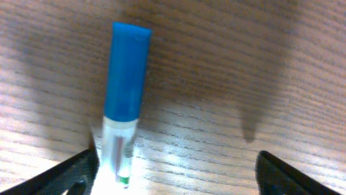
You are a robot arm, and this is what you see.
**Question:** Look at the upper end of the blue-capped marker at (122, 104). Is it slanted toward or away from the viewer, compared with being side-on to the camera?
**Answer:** toward the viewer

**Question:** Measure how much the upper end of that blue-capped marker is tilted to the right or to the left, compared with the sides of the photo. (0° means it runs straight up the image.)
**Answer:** to the right by 6°

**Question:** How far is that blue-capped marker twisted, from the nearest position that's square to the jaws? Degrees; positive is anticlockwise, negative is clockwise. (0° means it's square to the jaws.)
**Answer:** -10

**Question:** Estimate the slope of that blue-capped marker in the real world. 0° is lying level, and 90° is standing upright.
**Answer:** 5°

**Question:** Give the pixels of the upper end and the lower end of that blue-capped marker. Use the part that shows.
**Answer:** (131, 25) and (113, 187)

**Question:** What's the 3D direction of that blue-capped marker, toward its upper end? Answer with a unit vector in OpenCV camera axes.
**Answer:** (0.18, -0.95, -0.27)

